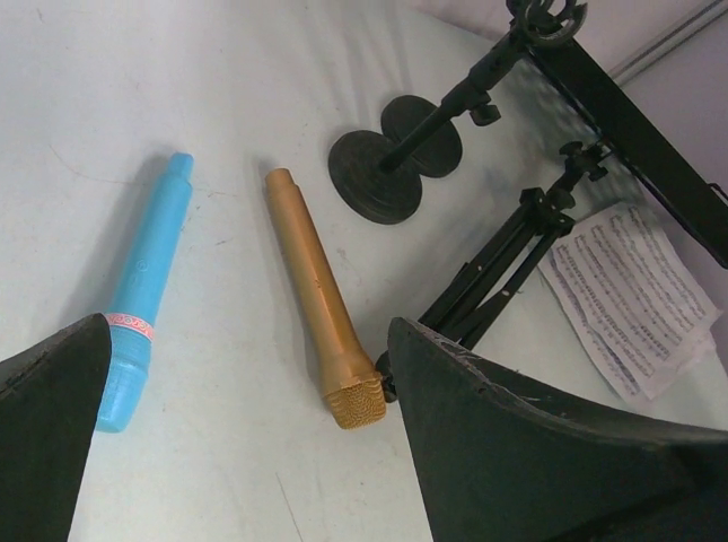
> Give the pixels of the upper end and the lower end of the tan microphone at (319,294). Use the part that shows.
(276,169) and (365,424)
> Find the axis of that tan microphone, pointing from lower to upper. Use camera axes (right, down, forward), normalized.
[-0.34, -0.87, 0.35]
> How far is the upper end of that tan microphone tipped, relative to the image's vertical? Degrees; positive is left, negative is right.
19
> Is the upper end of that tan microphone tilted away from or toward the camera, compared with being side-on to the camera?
Away.
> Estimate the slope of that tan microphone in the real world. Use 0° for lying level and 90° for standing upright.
6 deg.
